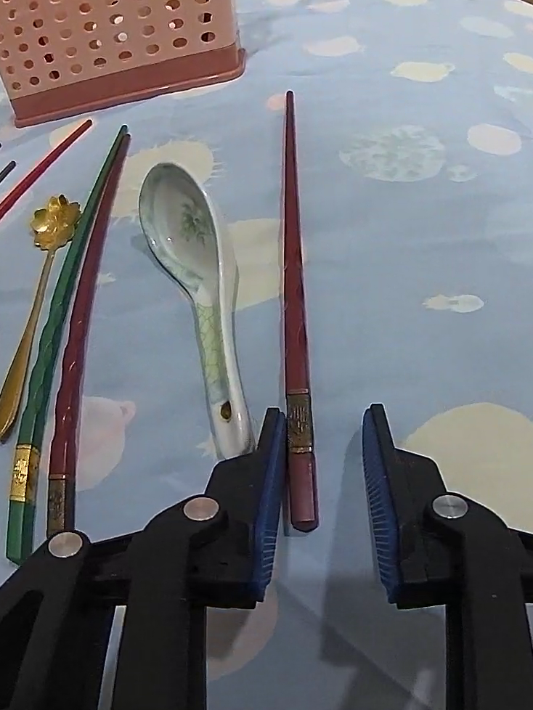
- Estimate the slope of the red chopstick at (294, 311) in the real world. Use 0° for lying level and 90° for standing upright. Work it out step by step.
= Ends: upper (288, 91); lower (305, 531)
Axis, lower to upper (right, down, forward): x=0.00, y=-0.84, z=0.54
Up: x=-0.15, y=-0.51, z=-0.84
Result: 1 degree
